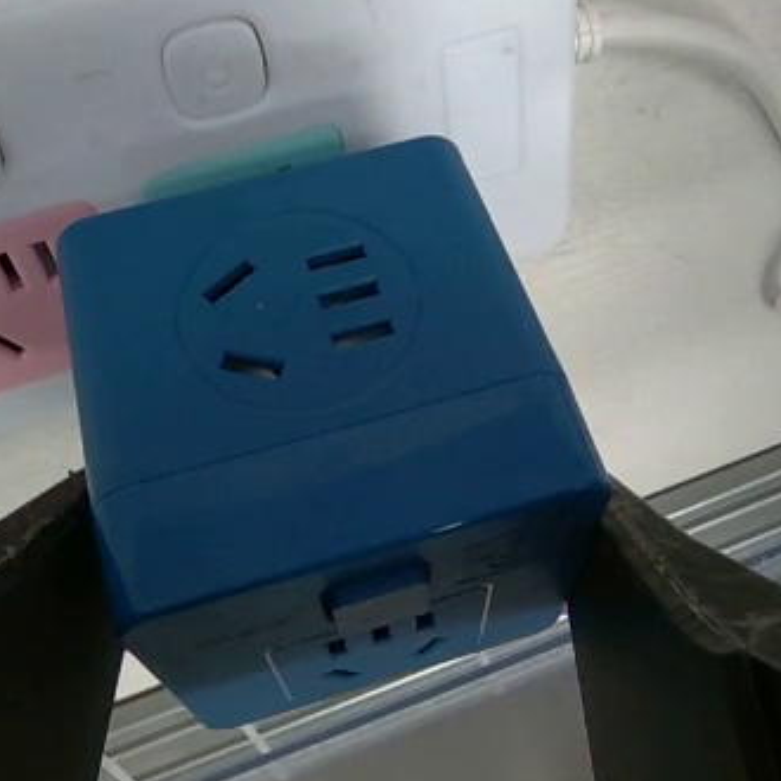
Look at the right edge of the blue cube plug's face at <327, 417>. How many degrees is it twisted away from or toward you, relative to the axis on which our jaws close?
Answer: Toward me by 1°.
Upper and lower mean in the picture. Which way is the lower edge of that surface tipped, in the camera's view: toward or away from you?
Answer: Toward me.
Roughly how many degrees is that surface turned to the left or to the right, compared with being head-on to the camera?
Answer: To the left by 5°.
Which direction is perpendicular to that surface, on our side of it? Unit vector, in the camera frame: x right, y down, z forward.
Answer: [-0.02, -0.49, -0.87]
